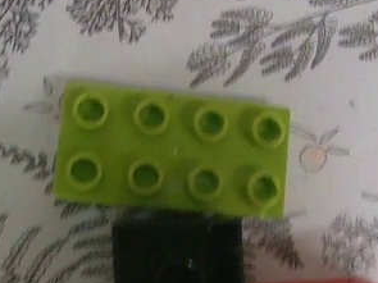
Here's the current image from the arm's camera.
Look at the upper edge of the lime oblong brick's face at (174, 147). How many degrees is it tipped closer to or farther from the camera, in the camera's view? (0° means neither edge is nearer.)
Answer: 5° farther from the camera
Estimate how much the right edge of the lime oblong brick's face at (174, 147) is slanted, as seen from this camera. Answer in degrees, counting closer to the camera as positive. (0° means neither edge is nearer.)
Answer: -7
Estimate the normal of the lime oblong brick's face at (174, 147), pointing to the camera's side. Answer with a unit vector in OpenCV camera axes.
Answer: x=0.15, y=-0.10, z=-0.98
